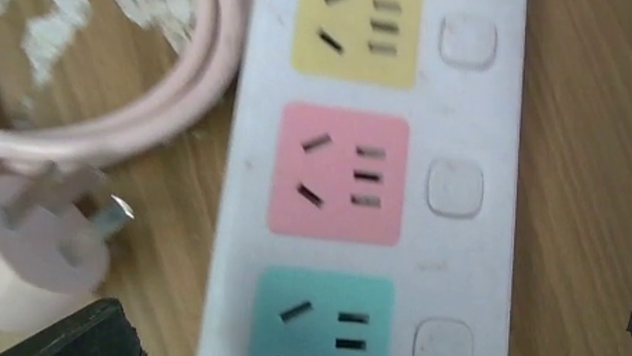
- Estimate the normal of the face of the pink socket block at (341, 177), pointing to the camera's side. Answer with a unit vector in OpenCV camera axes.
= x=0.06, y=-0.11, z=-0.99
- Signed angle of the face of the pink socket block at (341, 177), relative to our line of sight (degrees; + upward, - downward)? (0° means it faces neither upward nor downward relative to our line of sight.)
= 7
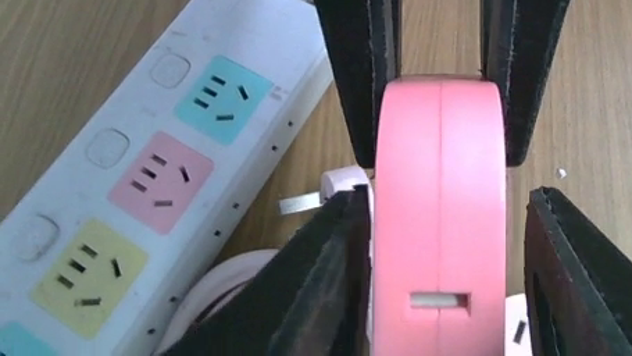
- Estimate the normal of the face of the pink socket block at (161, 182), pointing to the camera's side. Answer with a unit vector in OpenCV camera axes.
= x=-0.22, y=-0.23, z=-0.95
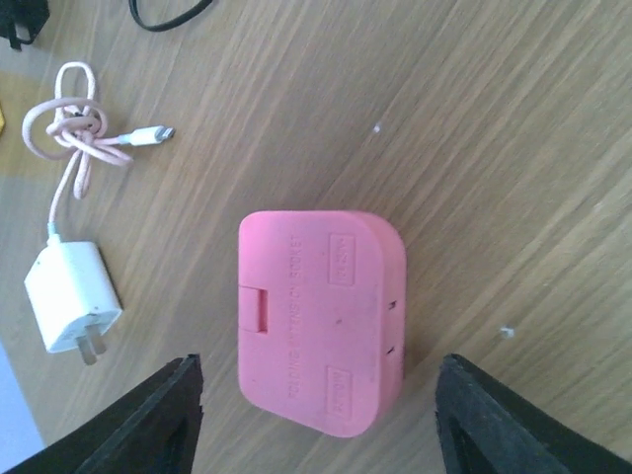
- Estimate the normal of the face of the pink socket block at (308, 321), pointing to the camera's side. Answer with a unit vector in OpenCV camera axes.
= x=-0.56, y=0.00, z=-0.83
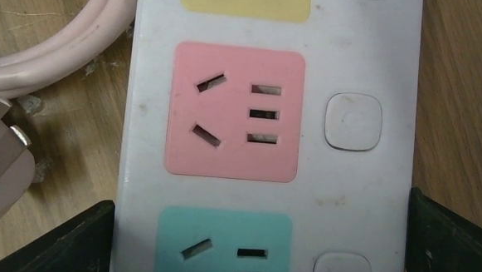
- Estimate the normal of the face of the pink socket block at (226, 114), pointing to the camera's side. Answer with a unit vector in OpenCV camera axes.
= x=0.02, y=0.04, z=-1.00
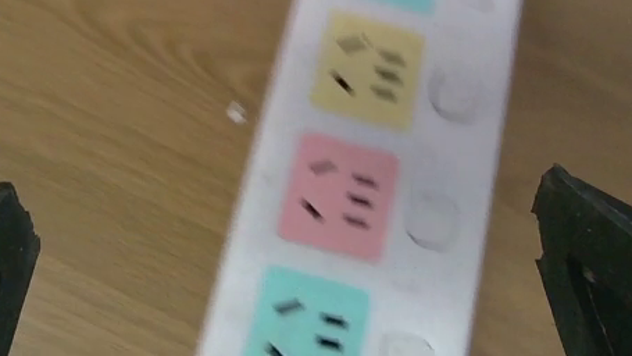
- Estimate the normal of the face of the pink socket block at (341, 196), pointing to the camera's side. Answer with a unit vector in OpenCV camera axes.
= x=0.13, y=-0.01, z=-0.99
